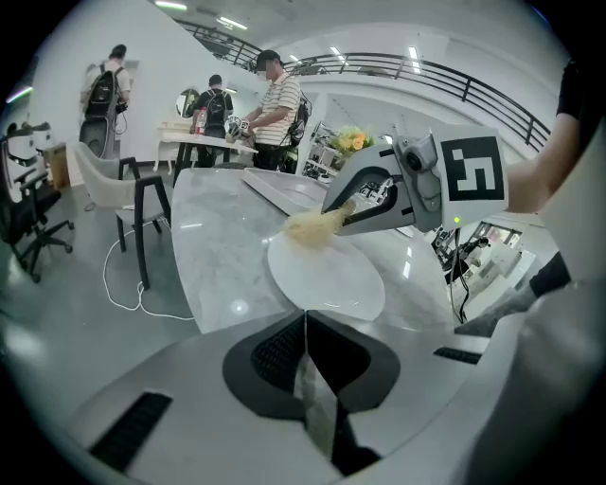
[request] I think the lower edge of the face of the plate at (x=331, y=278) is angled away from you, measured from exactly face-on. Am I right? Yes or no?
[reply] No.
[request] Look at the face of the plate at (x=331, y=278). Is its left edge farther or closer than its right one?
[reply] Closer.
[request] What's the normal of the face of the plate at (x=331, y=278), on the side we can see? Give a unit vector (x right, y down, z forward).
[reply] [0.32, -0.77, -0.55]
